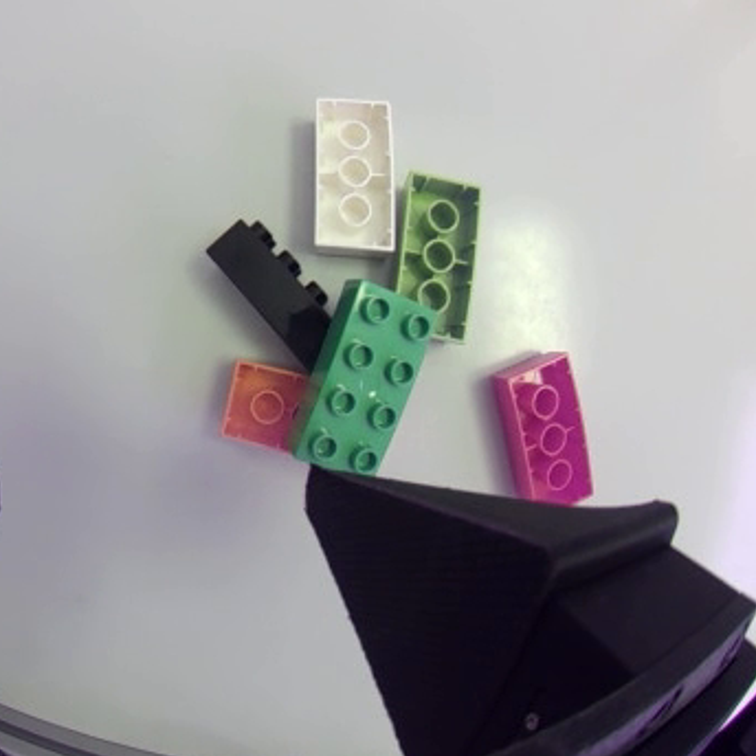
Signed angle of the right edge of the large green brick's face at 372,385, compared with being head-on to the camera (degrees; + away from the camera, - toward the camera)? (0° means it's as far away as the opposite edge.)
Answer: 18
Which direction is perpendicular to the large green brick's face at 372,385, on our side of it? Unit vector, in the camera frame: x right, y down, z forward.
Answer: [0.32, 0.17, -0.93]
